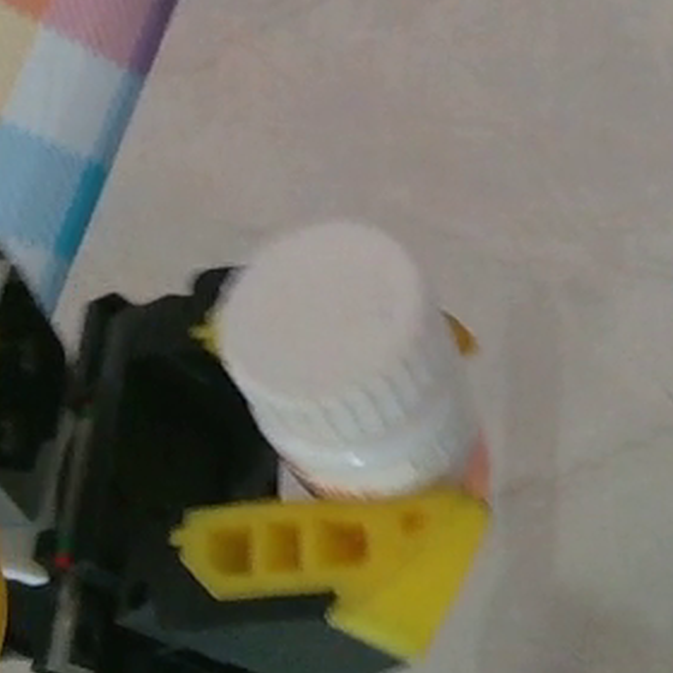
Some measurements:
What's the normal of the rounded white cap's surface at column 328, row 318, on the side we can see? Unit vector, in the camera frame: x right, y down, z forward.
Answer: (-0.22, -0.46, -0.86)
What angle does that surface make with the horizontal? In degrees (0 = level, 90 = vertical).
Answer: 30°
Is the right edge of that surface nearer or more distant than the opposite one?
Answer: nearer
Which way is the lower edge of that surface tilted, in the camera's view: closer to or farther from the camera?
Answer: closer
